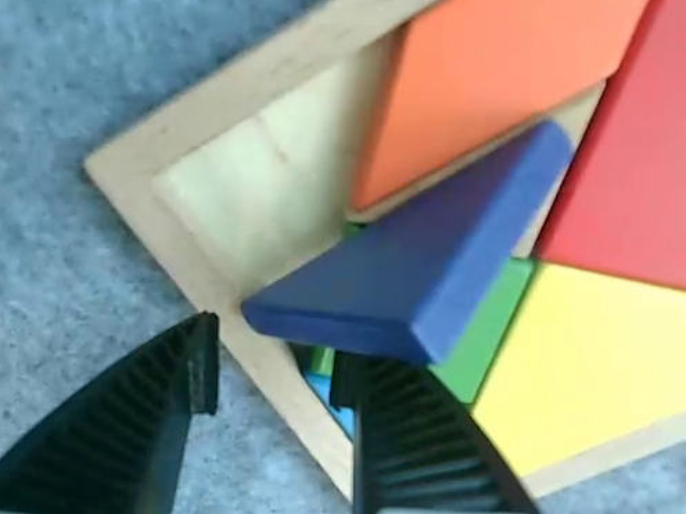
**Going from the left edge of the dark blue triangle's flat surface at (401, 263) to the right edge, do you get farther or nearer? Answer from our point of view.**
nearer

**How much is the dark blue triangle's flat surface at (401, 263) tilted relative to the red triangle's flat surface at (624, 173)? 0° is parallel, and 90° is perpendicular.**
87°

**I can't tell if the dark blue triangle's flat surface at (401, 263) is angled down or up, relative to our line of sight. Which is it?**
up

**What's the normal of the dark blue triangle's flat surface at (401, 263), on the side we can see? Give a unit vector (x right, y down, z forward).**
(-0.56, -0.72, -0.41)

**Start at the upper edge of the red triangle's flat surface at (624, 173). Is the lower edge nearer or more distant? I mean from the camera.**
more distant

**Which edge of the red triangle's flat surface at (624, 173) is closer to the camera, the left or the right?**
left

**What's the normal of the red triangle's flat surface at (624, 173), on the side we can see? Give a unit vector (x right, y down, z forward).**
(0.11, 0.48, -0.87)

